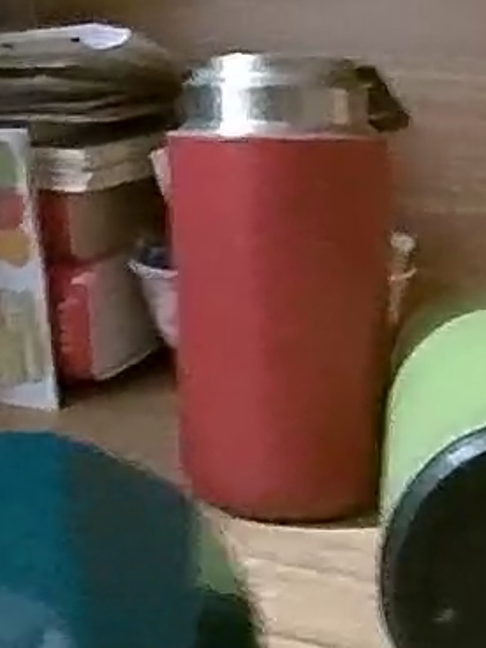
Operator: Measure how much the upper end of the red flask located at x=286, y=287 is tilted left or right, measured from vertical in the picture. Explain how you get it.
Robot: Ends: upper x=284, y=53; lower x=278, y=523
Result: 1 degree right.
